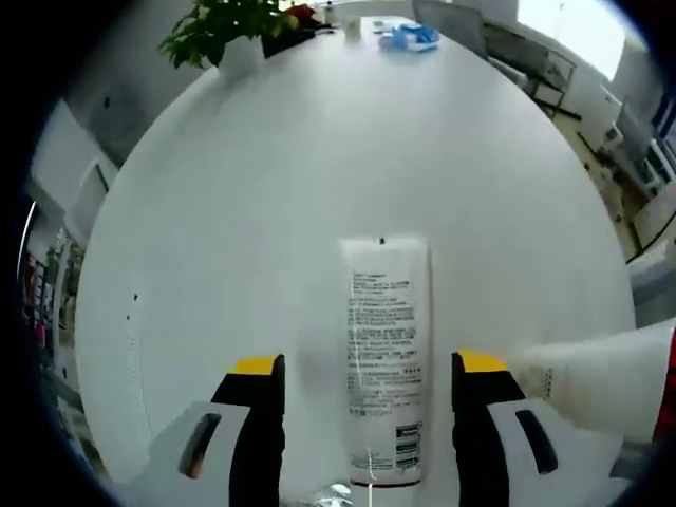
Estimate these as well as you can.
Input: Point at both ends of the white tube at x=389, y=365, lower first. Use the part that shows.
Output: x=384, y=487 and x=386, y=237
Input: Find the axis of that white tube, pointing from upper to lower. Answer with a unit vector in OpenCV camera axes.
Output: x=-0.05, y=0.92, z=-0.39
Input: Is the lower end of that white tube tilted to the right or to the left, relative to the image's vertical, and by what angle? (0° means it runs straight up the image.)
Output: 0°
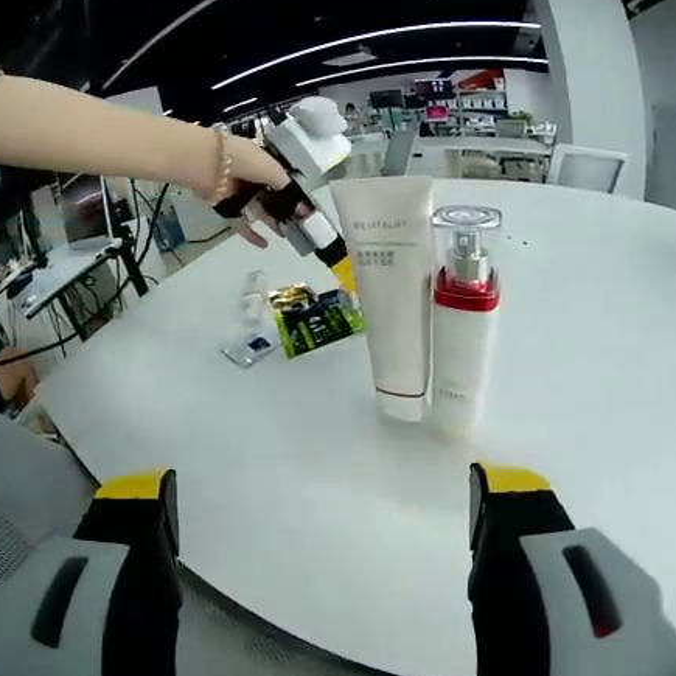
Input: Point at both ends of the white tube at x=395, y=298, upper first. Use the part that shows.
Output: x=381, y=175 and x=401, y=421
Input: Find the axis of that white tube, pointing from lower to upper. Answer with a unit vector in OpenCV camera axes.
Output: x=-0.15, y=-0.83, z=-0.53
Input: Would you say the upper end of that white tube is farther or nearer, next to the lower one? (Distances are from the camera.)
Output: nearer
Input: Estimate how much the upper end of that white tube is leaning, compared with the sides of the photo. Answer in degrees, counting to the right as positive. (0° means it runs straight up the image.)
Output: -5
